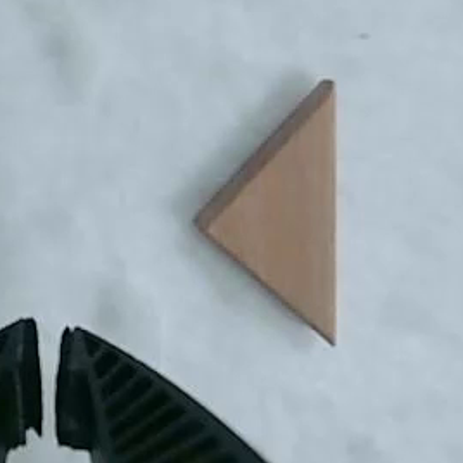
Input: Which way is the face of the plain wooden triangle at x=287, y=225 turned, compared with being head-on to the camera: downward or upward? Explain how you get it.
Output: Normal (right, down, forward): (0.17, 0.21, -0.96)
Result: down
